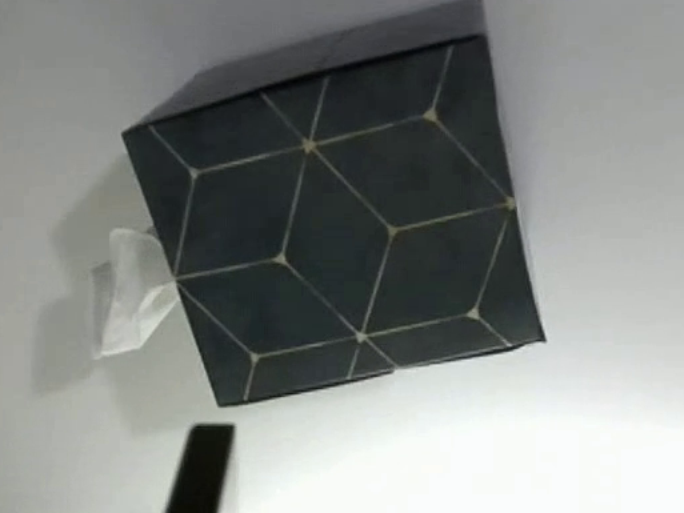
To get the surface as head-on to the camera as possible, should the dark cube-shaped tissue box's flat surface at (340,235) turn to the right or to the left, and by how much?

Turn it right by 5°

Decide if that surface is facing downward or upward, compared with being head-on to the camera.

Down

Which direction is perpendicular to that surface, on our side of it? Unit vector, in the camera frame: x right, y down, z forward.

(-0.08, 0.34, -0.94)

